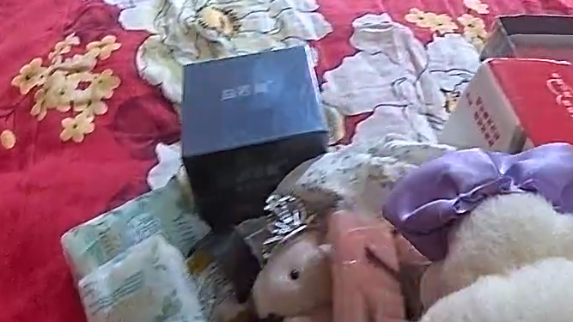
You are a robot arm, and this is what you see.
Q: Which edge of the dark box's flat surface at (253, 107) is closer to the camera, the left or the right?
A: the right edge
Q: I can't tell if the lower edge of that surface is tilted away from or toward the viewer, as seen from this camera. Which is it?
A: toward the viewer
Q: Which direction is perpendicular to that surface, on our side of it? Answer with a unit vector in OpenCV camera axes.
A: [-0.09, -0.66, -0.75]
